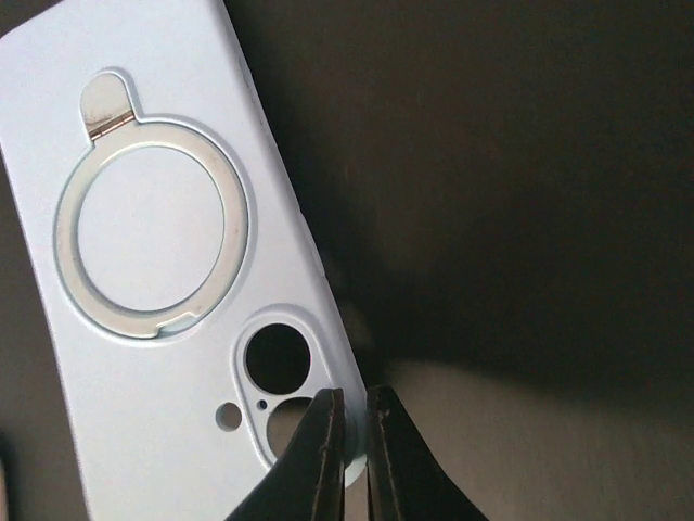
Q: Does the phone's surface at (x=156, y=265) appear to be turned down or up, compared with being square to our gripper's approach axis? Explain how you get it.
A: Normal (right, down, forward): x=-0.21, y=-0.01, z=-0.98
Fingers: x=0.01, y=-0.43, z=0.90
Result: up
